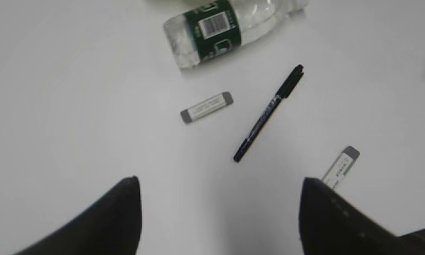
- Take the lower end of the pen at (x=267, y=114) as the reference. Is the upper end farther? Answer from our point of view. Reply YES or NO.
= YES
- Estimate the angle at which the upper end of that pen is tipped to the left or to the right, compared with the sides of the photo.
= right by 36°
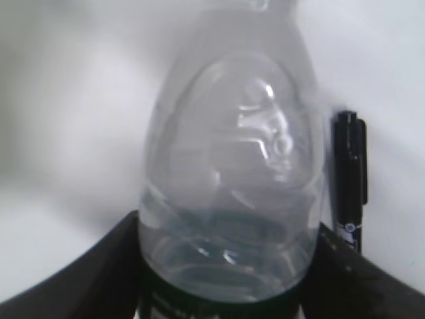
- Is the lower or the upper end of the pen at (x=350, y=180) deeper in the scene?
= lower
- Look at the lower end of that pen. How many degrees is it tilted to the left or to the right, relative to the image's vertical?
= left by 1°
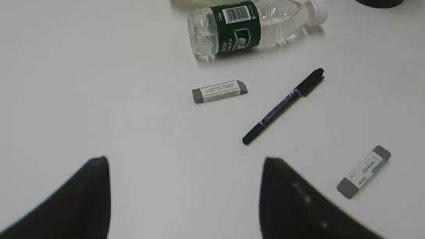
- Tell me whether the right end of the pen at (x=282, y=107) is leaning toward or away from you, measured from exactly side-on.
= away
